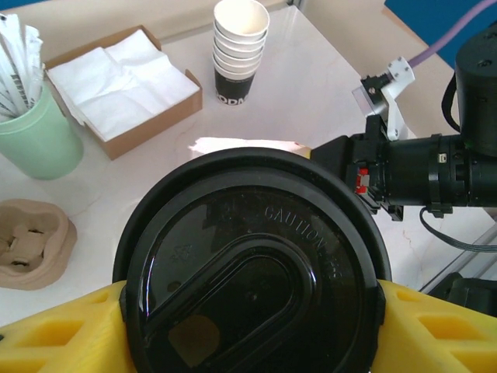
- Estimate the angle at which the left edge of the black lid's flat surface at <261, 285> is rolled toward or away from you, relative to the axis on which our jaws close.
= 2° toward me
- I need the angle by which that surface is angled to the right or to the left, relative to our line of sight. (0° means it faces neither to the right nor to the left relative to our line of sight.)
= 3° to the right
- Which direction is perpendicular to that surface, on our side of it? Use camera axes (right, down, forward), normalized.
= (0.01, -0.11, -0.99)
